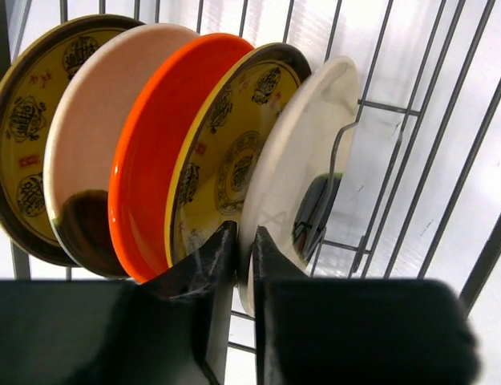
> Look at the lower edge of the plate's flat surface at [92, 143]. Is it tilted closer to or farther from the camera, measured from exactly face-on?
farther
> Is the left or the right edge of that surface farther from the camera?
right
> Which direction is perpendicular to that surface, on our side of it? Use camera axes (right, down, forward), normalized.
[0.72, 0.25, -0.64]
